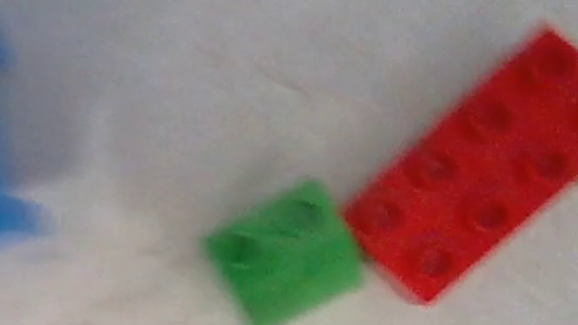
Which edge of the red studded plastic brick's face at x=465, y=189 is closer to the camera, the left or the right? Left.
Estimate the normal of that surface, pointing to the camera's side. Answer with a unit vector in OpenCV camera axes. x=0.08, y=-0.10, z=-0.99
